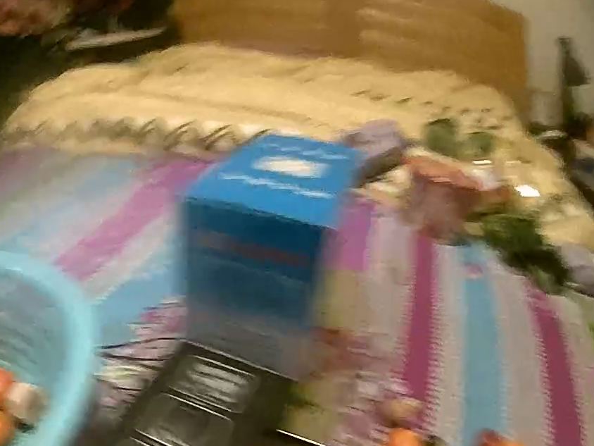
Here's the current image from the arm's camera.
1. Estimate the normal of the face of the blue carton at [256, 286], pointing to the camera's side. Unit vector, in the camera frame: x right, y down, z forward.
x=-0.20, y=0.34, z=-0.92
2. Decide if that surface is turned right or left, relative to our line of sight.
left
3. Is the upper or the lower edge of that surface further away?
lower
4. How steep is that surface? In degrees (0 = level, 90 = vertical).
86 degrees
